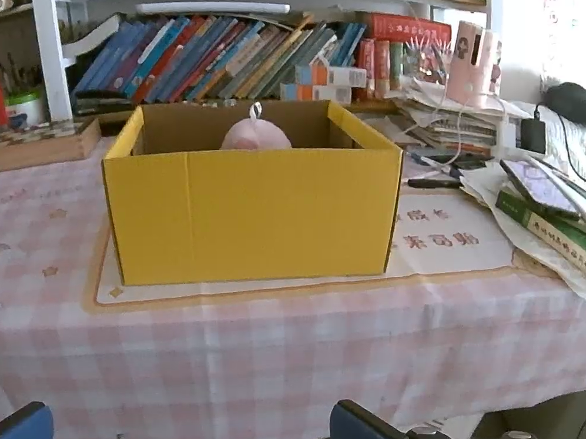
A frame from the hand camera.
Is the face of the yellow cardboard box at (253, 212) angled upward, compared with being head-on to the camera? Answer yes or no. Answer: no
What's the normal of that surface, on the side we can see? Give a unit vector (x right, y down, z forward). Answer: [0.19, 0.45, -0.88]
